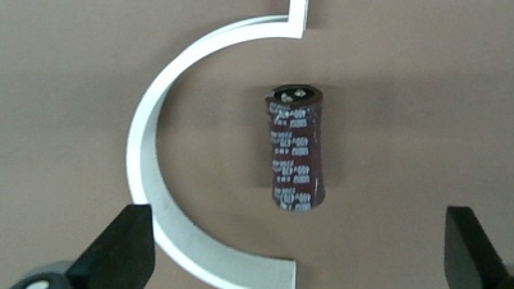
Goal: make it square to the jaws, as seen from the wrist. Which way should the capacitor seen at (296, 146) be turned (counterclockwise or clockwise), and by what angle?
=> 0 deg
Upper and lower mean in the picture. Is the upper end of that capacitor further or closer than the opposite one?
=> Closer
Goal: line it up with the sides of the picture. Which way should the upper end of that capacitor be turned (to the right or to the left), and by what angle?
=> Turn it 2 deg right
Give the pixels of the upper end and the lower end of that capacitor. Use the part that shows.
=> (294, 84) and (299, 212)
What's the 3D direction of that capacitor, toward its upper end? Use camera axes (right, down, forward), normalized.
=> [-0.06, -0.90, -0.44]
